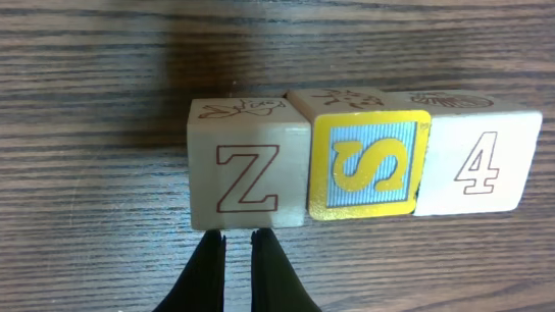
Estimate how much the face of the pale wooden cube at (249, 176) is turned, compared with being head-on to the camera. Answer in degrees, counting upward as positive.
-24
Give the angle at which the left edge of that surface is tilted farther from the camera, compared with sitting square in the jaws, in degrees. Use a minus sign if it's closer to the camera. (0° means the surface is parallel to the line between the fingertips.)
-3
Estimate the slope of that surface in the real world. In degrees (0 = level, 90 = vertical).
2 degrees
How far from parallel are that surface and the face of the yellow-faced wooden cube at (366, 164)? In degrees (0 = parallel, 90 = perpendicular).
3 degrees
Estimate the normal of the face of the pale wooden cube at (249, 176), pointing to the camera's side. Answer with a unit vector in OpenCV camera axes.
x=0.18, y=0.34, z=-0.92
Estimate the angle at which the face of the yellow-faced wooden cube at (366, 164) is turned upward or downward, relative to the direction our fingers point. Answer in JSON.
{"direction": "up", "degrees": 12}
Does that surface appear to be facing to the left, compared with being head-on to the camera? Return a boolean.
False
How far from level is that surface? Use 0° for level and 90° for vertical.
4 degrees
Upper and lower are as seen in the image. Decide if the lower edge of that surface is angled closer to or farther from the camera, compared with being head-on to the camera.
Farther
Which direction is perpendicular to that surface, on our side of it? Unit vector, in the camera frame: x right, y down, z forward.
x=0.23, y=0.32, z=-0.92
